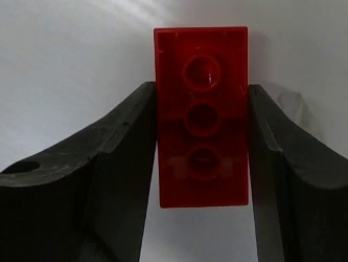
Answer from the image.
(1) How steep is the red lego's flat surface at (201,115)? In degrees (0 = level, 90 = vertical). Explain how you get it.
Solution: Normal (right, down, forward): [-0.03, 0.29, -0.96]
Up: [-0.05, 0.31, -0.95]
Result: 2°
